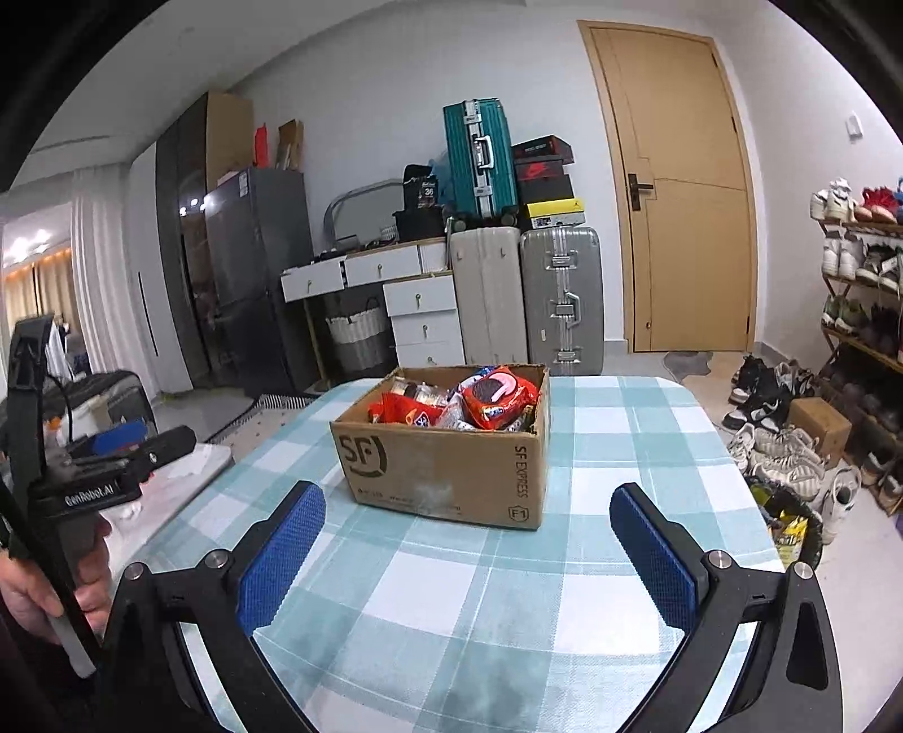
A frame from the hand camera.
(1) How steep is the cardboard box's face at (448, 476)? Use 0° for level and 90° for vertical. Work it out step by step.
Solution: Normal (right, down, forward): x=-0.34, y=0.30, z=-0.89
Up: x=-0.13, y=-0.93, z=-0.35
Result: 86°.
